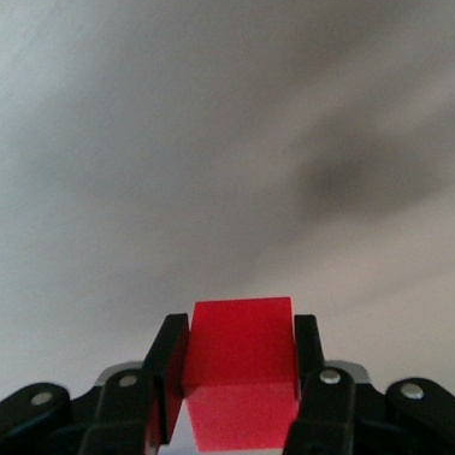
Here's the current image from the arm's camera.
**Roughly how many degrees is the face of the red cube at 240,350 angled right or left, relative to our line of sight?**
Left by 6 degrees

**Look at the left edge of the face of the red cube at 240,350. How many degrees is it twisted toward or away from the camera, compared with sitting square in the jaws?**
Away by 2 degrees

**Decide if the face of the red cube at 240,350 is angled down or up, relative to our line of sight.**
Up

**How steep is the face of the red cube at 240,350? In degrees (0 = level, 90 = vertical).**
78 degrees

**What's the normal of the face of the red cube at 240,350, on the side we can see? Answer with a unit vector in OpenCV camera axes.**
x=-0.08, y=-0.82, z=-0.56

